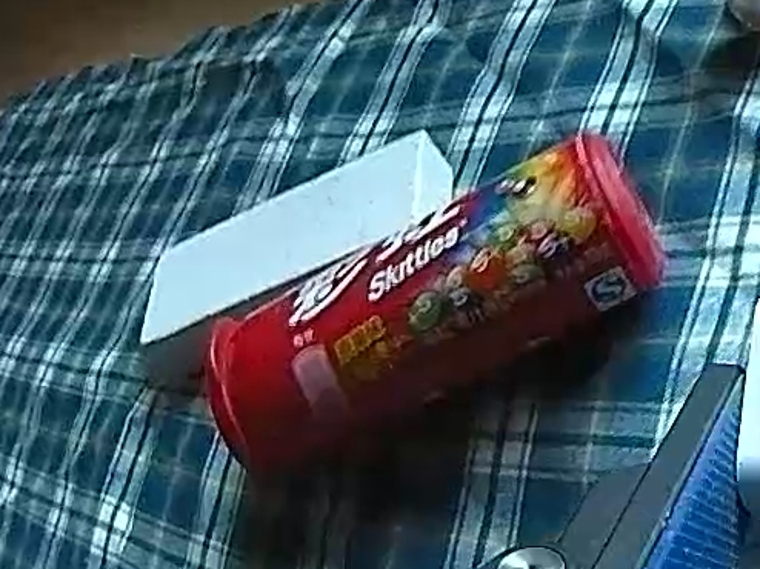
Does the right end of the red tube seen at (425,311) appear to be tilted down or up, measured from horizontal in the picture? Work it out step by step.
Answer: Ends: right (640,199); left (216,426)
Result: Up.
